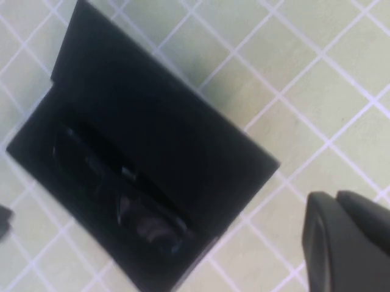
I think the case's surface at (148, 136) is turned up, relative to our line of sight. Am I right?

no

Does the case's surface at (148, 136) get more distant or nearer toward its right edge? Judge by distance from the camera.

nearer

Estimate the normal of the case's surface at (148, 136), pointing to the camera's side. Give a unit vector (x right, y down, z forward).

(-0.48, 0.17, -0.86)

